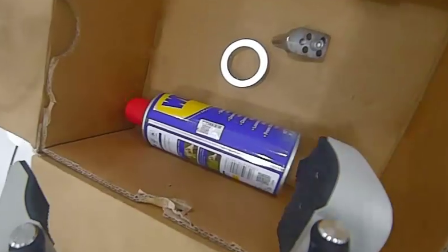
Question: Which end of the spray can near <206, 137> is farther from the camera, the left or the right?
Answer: left

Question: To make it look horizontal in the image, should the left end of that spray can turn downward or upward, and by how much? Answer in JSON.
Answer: {"turn": "down", "degrees": 21}

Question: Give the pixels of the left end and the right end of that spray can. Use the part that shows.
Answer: <126, 107> and <290, 169>

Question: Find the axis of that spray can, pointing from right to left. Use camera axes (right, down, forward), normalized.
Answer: [-0.91, -0.33, 0.26]

